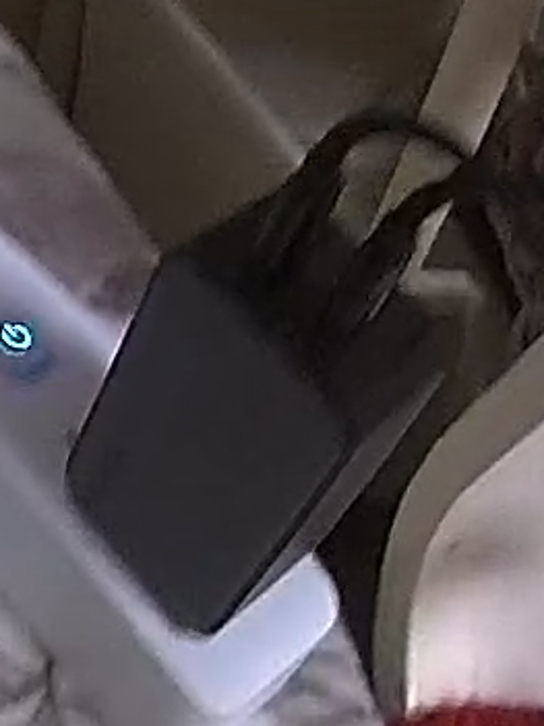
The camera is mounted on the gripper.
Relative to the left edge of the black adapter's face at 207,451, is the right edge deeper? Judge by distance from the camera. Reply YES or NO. NO
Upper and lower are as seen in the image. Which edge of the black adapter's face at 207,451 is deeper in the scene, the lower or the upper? lower
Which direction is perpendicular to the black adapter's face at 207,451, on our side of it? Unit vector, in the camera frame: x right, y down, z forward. x=-0.52, y=0.41, z=-0.75
